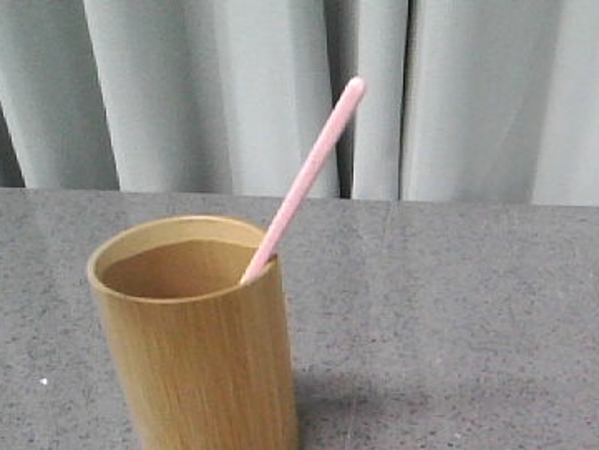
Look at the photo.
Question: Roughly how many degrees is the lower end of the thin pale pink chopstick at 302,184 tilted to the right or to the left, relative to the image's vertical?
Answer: To the left by 30°.

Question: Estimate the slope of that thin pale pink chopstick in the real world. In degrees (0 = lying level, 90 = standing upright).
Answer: 59°.

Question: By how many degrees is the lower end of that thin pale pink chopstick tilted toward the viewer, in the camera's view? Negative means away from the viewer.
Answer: -25

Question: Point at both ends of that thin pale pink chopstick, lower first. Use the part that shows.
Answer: 244,285 and 362,78

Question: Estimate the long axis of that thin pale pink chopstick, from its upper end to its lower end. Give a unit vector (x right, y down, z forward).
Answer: x=-0.46, y=0.77, z=0.45

